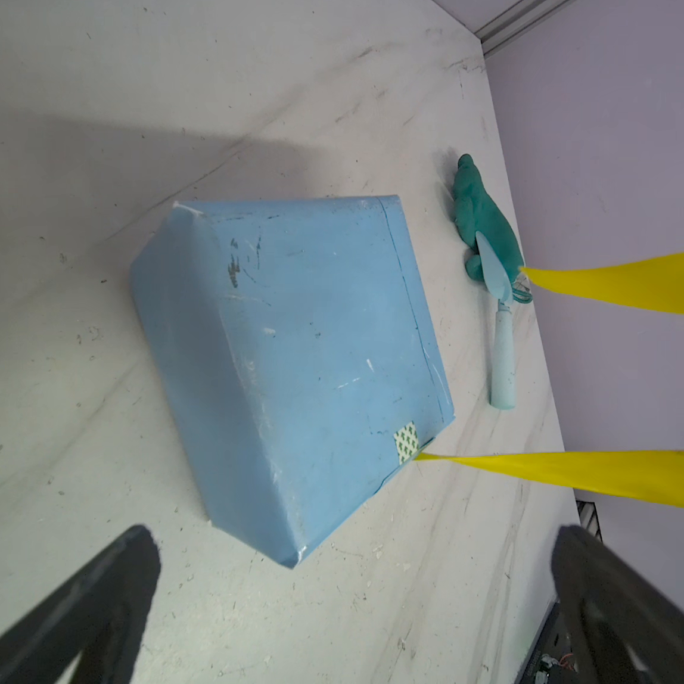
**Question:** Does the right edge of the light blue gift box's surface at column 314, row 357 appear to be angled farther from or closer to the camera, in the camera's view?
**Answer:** farther from the camera

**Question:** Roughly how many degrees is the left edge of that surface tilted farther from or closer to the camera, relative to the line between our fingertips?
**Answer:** 45 deg closer to the camera

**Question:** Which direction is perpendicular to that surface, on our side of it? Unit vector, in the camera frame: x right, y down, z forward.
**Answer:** [0.67, -0.13, -0.73]

